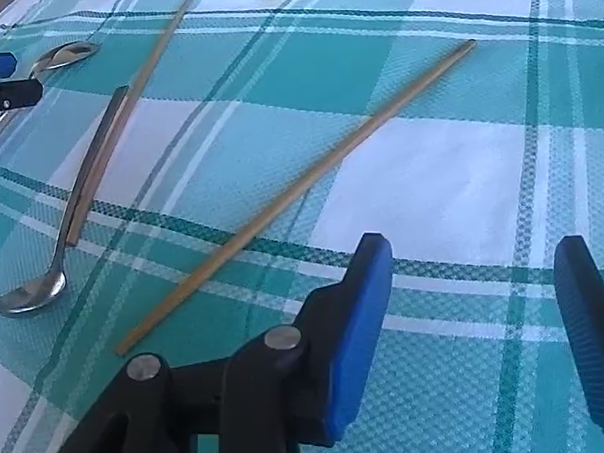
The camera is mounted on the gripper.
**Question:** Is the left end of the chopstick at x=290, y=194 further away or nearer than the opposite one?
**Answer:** nearer

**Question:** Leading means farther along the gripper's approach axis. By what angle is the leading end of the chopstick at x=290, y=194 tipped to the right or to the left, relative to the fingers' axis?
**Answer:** right by 37 degrees

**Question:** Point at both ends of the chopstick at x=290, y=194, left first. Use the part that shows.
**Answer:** x=117, y=354 and x=474, y=40

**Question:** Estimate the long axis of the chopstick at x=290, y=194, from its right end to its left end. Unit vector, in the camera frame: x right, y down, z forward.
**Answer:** (-0.71, 0.65, -0.26)

